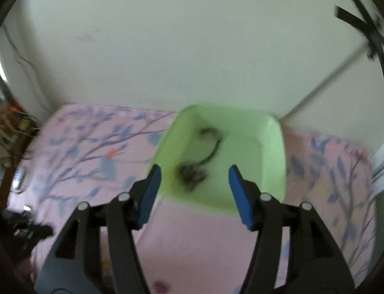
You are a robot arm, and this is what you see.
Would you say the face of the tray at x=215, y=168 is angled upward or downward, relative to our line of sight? upward
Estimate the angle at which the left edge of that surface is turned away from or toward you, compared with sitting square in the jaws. 5 deg away from me
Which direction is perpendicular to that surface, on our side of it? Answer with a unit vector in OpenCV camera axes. [-0.10, -0.58, -0.81]
